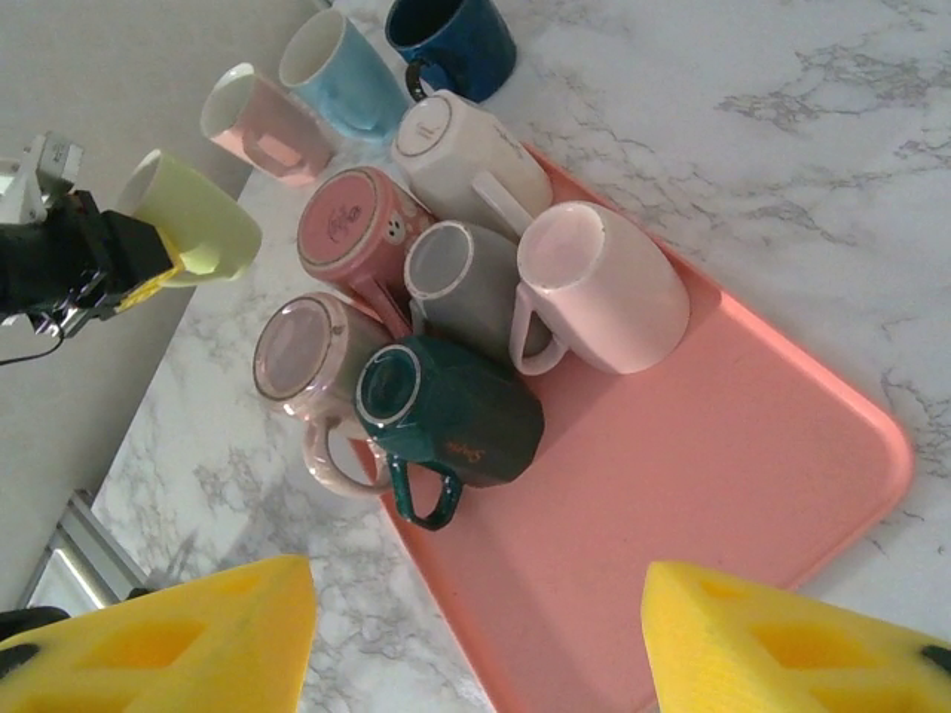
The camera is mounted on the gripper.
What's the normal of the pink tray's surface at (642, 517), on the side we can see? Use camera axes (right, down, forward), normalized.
(-0.53, -0.32, -0.78)

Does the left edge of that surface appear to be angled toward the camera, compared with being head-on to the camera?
no

